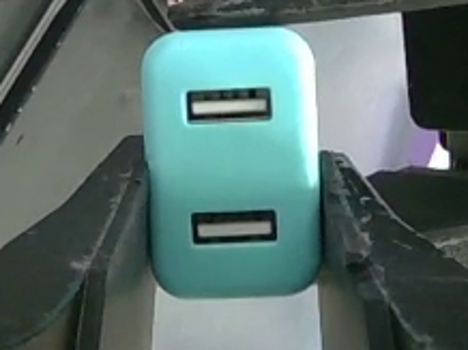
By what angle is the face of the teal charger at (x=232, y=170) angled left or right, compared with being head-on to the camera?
3° left

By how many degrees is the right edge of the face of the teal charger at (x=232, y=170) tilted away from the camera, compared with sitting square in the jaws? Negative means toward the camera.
-2

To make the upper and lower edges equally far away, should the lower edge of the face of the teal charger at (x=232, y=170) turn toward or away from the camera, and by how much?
Turn it 7° toward the camera

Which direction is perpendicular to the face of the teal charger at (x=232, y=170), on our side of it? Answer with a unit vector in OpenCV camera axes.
[-0.04, 0.13, -0.99]

